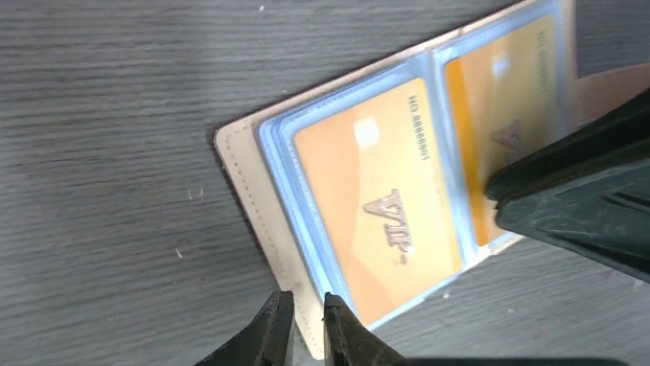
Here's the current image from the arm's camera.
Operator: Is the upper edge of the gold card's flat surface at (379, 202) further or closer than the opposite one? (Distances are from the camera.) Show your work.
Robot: Normal (right, down, forward): (0.38, 0.16, -0.91)
Result: closer
